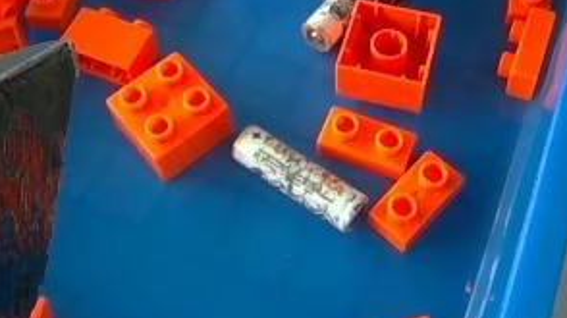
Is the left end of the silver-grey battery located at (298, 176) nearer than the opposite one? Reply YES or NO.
NO
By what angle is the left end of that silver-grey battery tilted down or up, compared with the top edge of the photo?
33 degrees up
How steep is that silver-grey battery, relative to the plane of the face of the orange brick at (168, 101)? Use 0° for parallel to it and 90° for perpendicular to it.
3 degrees
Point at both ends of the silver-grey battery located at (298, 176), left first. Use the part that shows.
(238, 137) and (359, 216)
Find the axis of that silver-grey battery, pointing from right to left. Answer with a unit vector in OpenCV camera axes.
[-0.79, -0.50, 0.36]
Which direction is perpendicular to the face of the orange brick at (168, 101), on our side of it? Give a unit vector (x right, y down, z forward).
[-0.05, -0.45, -0.89]
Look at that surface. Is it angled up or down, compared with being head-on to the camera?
up
